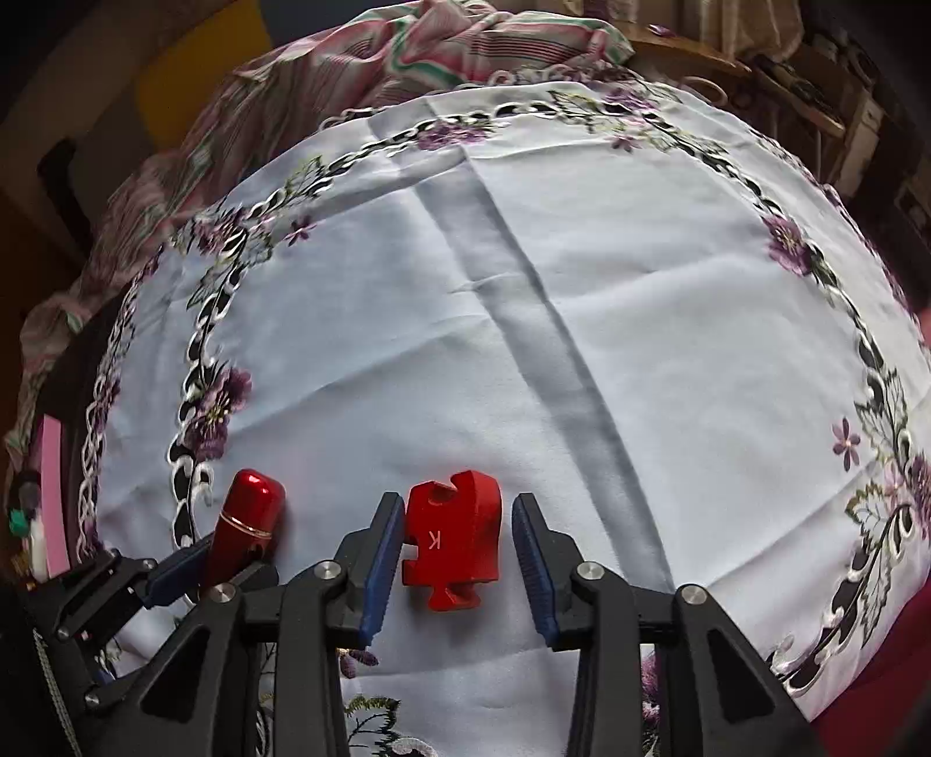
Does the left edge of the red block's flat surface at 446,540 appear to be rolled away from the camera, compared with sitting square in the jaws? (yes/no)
yes
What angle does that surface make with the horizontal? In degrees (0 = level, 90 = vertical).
12°
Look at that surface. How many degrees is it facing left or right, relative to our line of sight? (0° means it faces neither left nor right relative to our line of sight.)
left by 24°
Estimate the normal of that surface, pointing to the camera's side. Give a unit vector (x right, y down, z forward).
(-0.37, -0.39, -0.84)
